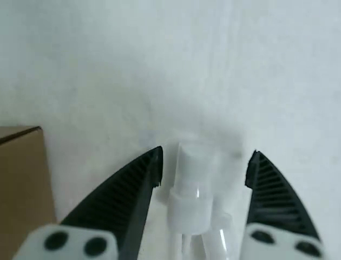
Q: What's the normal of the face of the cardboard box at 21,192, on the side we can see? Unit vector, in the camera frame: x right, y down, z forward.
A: x=0.99, y=-0.09, z=0.08
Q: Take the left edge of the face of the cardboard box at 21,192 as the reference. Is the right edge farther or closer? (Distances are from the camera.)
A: farther
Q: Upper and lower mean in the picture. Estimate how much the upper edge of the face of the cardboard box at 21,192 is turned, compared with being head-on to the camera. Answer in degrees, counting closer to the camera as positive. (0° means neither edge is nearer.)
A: -7
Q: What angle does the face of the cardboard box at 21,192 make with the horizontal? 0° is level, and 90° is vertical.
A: 84 deg
